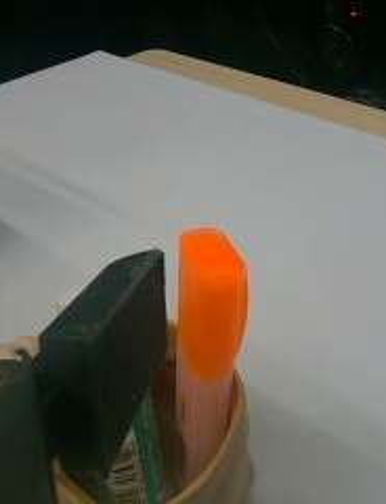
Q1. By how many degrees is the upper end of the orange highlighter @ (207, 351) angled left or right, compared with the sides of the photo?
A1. right by 5°

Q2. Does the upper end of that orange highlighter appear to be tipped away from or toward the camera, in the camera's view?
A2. toward

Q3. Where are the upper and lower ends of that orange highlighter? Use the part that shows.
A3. (217, 230) and (196, 486)

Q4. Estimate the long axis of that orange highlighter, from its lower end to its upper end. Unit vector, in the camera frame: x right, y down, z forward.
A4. (0.04, -0.85, -0.52)

